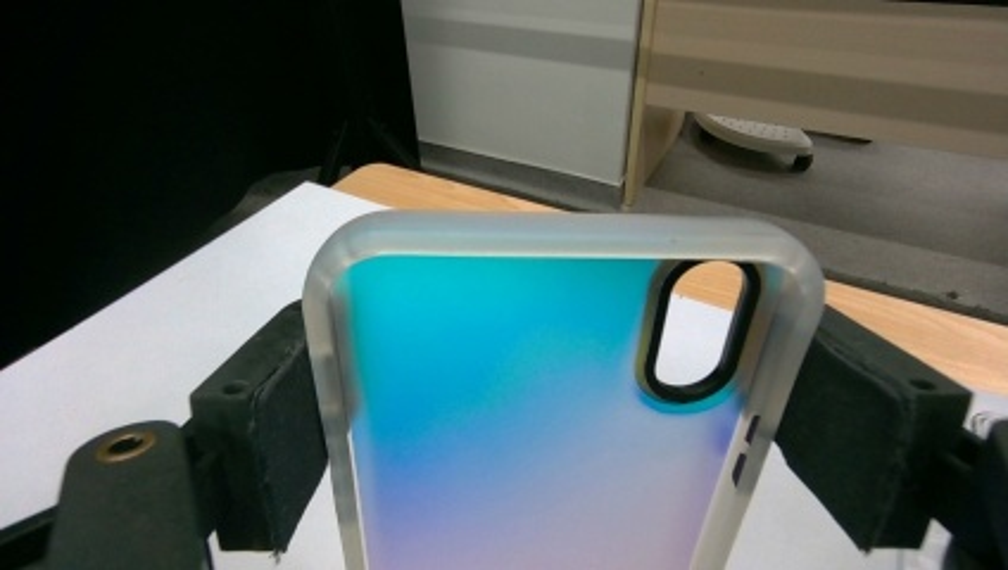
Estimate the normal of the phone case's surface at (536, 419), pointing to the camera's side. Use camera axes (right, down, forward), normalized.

x=0.07, y=0.43, z=-0.90

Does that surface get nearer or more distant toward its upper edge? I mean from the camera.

nearer

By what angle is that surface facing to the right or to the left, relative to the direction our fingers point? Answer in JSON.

{"direction": "right", "degrees": 4}

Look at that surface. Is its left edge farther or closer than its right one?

closer

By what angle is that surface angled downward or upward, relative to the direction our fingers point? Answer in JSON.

{"direction": "down", "degrees": 7}

